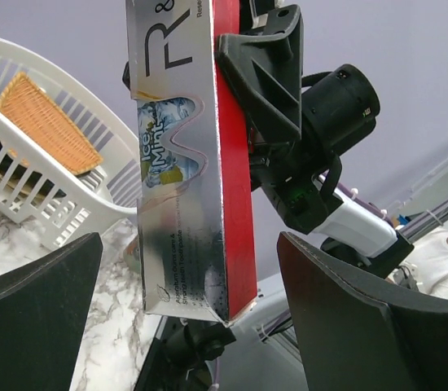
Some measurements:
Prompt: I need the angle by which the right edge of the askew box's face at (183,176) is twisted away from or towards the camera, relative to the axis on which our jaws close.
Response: 29° towards the camera

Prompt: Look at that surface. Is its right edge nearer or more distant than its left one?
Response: Nearer

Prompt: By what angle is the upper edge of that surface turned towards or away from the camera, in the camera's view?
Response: 5° away from the camera

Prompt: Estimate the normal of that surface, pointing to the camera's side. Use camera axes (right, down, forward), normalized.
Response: x=-0.42, y=-0.02, z=-0.91

